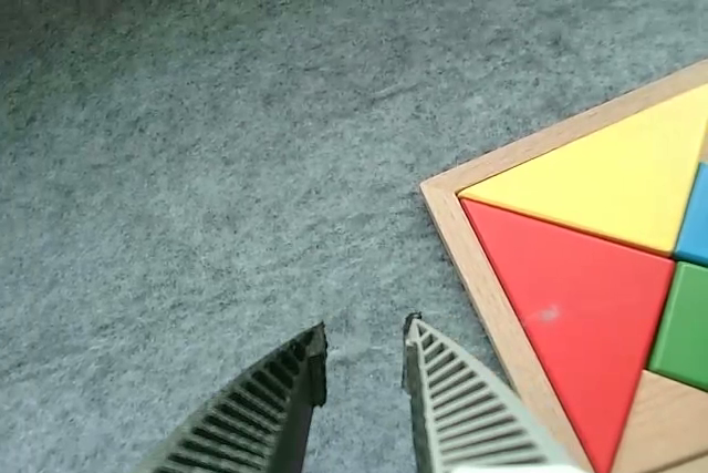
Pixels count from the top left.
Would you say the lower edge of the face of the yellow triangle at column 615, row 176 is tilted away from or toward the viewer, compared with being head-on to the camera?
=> Toward.
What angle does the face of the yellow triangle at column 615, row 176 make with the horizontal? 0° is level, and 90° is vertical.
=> 1°.
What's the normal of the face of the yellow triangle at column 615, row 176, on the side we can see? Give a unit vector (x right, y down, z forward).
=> [-0.25, -0.43, -0.87]
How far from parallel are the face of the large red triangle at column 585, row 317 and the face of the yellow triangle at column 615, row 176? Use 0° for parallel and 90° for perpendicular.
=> 2°.
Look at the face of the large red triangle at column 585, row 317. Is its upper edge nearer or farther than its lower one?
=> Farther.
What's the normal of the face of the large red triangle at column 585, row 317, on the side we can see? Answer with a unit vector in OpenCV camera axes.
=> [-0.26, -0.41, -0.87]
